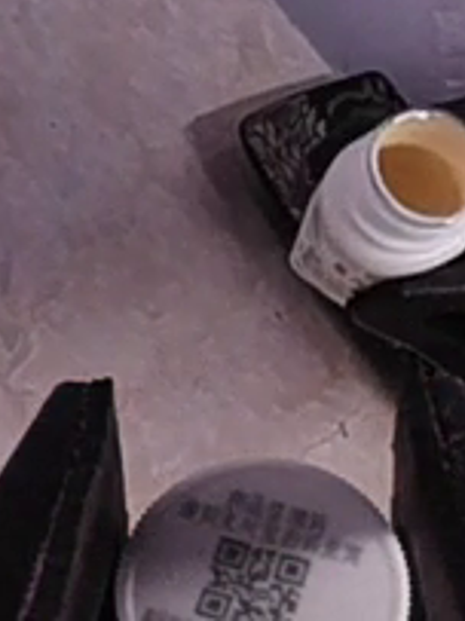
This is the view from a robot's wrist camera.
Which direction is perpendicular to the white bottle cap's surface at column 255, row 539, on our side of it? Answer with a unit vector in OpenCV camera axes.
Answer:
x=-0.03, y=-0.41, z=-0.91
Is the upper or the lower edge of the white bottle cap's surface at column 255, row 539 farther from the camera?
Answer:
the upper edge
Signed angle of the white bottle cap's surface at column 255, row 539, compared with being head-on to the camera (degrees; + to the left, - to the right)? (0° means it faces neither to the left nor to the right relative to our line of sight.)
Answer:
0
